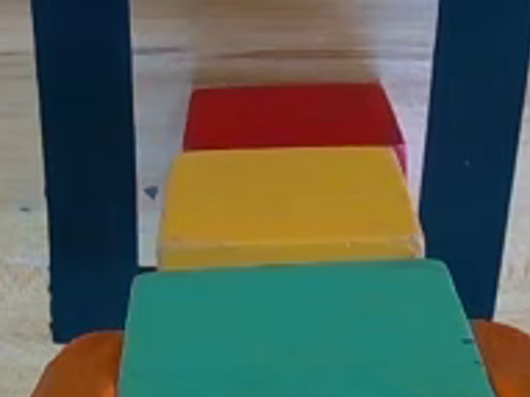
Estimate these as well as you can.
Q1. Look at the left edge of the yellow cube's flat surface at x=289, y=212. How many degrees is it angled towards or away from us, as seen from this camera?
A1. Towards us by 2 degrees

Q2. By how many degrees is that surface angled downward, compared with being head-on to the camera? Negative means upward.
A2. -62

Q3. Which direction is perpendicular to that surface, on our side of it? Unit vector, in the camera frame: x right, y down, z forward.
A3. [0.01, -0.89, -0.46]

